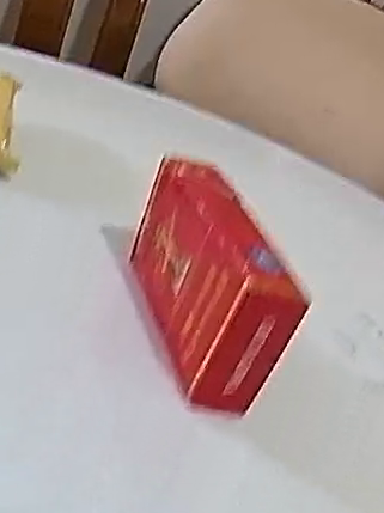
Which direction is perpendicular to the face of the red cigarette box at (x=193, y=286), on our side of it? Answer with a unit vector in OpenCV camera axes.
[-0.89, -0.16, -0.44]
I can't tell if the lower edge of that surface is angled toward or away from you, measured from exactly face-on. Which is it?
Toward me.
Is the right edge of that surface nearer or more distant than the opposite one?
Nearer.
